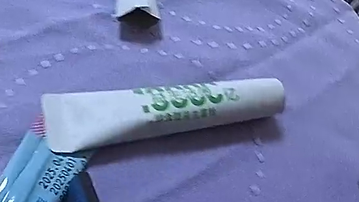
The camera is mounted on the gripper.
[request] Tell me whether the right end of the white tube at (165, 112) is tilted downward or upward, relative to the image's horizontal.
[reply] Up
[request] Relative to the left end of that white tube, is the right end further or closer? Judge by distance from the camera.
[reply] Further
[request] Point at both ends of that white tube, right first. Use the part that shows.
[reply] (284, 93) and (44, 128)
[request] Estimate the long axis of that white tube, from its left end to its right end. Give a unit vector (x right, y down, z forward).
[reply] x=0.93, y=-0.13, z=0.35
